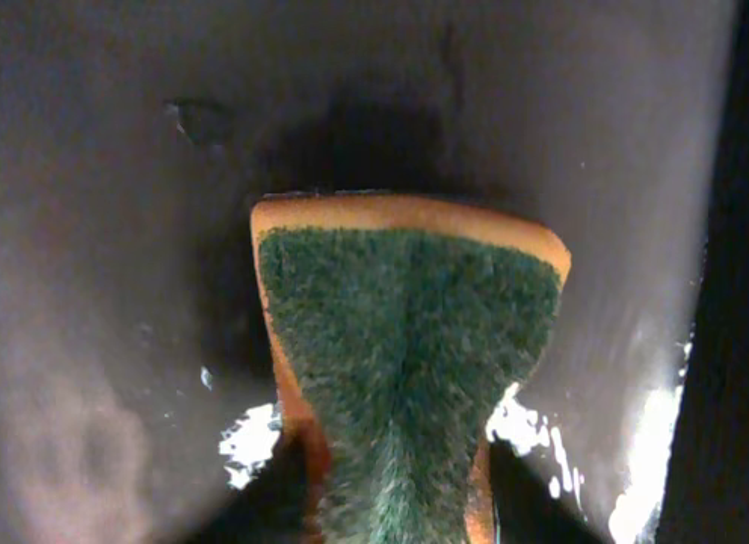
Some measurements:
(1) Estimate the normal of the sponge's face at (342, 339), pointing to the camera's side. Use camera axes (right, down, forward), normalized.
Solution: [0.06, 0.09, -0.99]
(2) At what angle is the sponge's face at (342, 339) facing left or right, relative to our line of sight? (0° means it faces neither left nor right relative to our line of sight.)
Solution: 0°
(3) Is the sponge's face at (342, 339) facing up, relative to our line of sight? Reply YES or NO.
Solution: NO
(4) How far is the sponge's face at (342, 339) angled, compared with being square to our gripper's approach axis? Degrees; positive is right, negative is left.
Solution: 6
